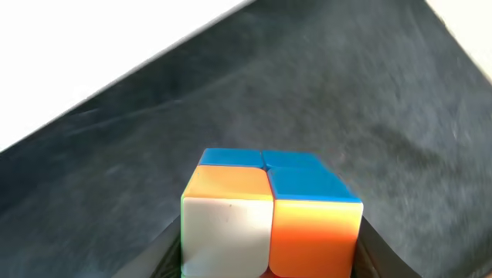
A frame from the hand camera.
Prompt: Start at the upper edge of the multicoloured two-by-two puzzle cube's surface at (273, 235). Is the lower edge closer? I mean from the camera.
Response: No

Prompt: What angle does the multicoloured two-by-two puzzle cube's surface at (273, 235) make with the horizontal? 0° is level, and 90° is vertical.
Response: 16 degrees

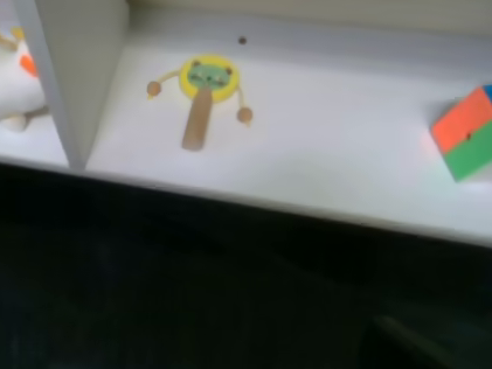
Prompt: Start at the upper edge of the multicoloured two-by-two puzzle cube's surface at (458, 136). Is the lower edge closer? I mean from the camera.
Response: No

